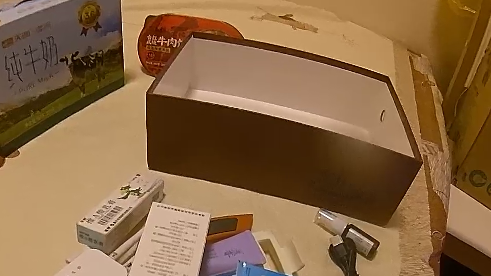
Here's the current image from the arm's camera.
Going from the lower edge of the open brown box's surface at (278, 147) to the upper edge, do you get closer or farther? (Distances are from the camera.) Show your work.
Normal (right, down, forward): [-0.13, 0.56, -0.82]
Result: Closer
